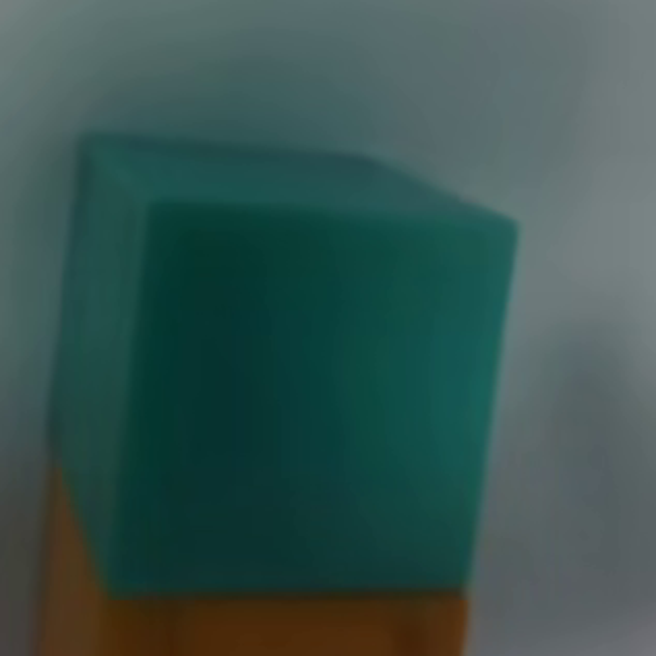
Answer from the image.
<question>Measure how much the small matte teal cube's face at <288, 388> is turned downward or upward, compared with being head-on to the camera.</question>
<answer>19° downward</answer>
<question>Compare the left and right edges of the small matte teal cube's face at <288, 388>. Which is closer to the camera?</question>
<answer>the left edge</answer>
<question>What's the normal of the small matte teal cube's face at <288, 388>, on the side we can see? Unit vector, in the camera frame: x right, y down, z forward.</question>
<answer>x=0.39, y=0.27, z=-0.88</answer>
